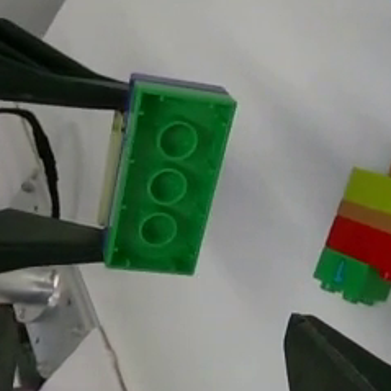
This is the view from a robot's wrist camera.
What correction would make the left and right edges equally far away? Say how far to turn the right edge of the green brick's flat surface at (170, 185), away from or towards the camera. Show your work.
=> Normal (right, down, forward): (0.14, 0.38, -0.92)
Result: turn it towards the camera by 6 degrees
